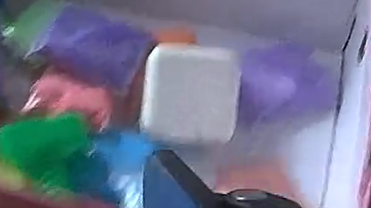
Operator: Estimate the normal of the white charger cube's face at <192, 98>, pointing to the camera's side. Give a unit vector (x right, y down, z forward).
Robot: [0.06, -0.09, -0.99]
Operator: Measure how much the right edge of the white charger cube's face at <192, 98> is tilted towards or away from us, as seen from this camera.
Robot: Away from us by 4 degrees.
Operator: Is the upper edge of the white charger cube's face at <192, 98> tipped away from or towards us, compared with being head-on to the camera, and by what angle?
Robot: Away from us by 6 degrees.
